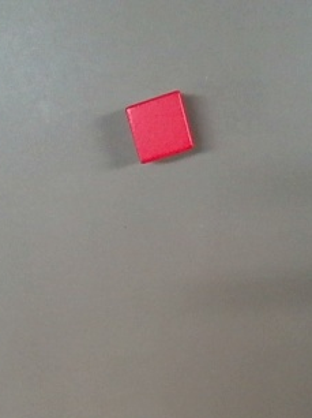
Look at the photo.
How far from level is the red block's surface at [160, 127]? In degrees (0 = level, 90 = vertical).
4°

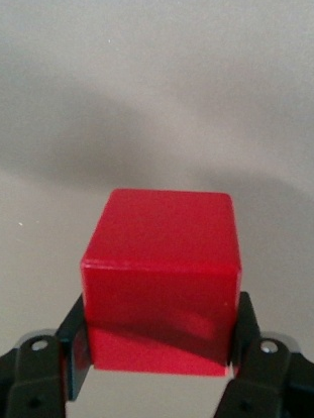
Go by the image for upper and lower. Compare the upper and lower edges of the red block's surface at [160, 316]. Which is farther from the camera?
Lower

